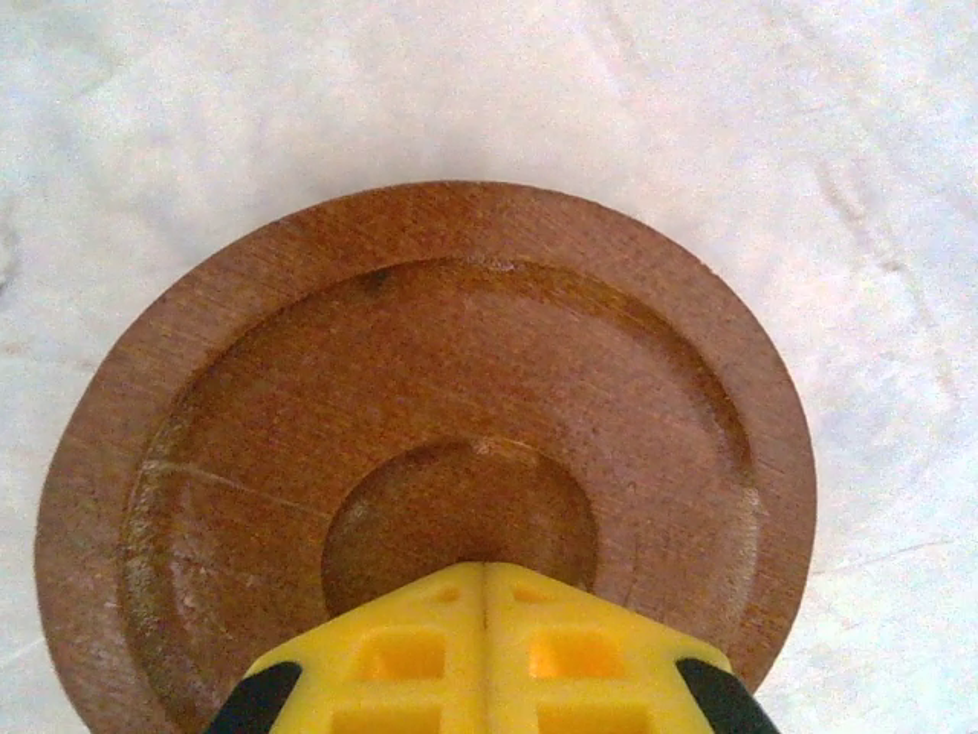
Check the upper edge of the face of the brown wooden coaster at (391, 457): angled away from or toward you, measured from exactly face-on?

toward

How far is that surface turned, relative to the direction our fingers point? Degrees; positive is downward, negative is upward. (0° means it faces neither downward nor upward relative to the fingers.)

-12

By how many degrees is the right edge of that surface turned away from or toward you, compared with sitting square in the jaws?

6 degrees away

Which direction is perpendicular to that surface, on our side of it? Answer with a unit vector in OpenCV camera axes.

[0.12, 0.23, -0.96]

